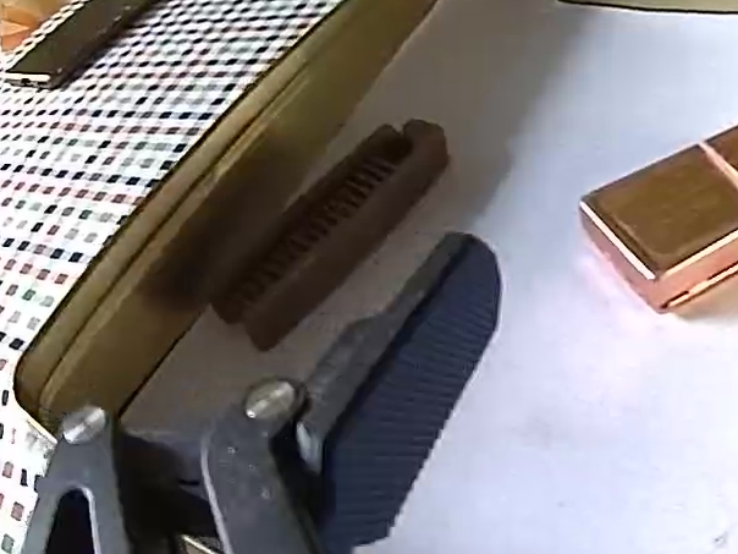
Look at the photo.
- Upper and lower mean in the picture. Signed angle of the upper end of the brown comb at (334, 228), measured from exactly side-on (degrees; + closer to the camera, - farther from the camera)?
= -24
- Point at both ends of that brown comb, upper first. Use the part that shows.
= (437, 126) and (236, 333)
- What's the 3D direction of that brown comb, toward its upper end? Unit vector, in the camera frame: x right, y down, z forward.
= [0.63, -0.68, 0.39]
